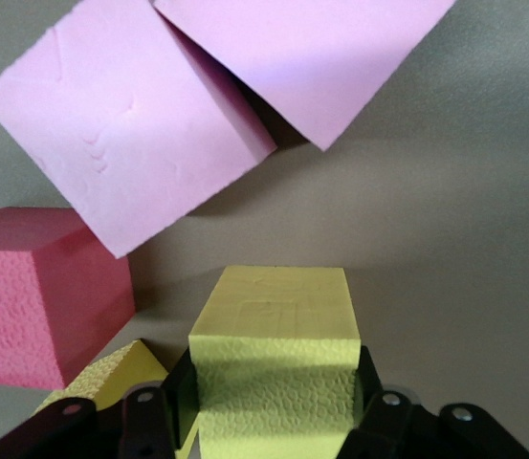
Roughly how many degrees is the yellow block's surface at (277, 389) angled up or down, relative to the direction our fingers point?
12° down
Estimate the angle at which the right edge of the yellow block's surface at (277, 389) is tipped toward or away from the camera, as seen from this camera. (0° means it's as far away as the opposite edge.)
4° toward the camera
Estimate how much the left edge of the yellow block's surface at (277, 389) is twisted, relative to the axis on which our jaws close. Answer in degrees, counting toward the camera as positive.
0
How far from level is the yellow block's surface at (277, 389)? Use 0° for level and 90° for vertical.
3°
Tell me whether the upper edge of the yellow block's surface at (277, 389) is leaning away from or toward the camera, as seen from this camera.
toward the camera
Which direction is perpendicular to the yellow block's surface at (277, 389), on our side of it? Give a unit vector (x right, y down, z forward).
[-0.10, 0.28, -0.96]
